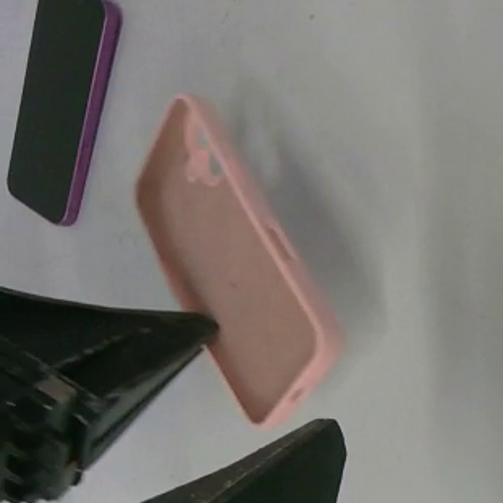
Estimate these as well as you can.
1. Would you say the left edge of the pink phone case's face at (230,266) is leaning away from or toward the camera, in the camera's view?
Away.
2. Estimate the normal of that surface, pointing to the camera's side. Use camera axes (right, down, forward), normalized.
[-0.81, 0.01, -0.59]
